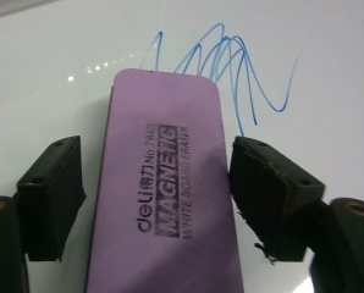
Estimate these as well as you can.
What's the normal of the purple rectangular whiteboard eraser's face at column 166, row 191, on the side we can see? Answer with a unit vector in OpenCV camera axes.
[0.23, -0.49, -0.84]
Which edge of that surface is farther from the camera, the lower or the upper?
the upper edge
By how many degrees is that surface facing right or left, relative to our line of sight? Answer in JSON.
{"direction": "right", "degrees": 12}
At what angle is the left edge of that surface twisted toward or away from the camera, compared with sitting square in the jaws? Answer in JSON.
{"direction": "toward", "degrees": 4}
